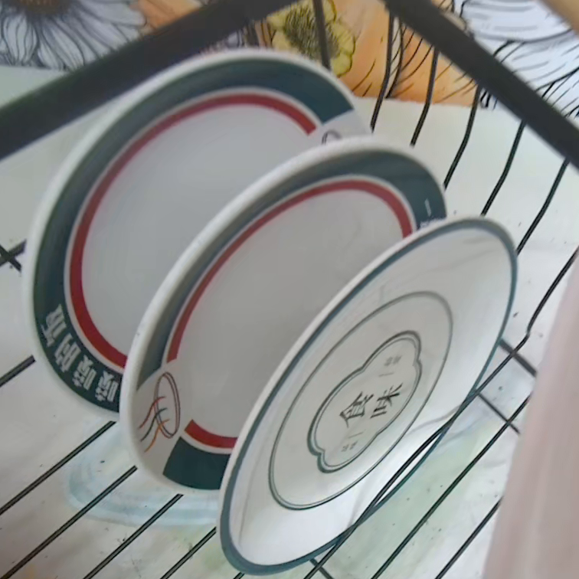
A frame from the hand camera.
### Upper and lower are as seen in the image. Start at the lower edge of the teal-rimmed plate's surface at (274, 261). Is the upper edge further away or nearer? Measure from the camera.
Nearer.

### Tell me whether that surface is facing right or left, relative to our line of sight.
Right.

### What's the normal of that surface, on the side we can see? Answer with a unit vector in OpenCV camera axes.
(0.53, 0.55, -0.64)

